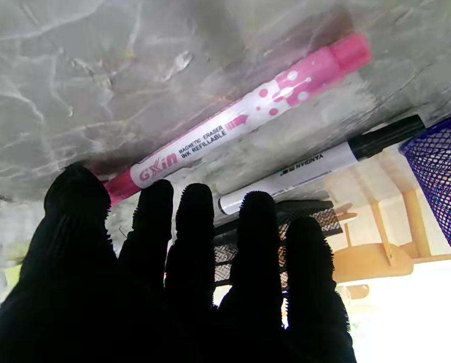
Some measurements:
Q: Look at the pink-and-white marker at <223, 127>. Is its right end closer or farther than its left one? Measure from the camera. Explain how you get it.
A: Ends: right <367, 42>; left <107, 195>
Axis, left to right (right, down, forward): (0.85, -0.41, -0.34)
Result: Closer.
